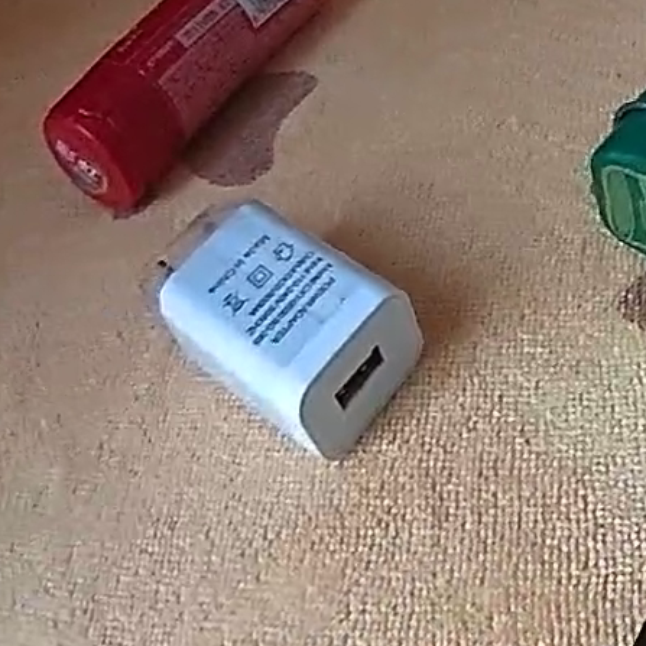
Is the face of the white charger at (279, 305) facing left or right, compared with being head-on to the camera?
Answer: left
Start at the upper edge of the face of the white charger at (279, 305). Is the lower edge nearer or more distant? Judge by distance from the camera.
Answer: nearer
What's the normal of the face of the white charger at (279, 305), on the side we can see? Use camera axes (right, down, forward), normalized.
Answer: (-0.30, -0.60, -0.74)
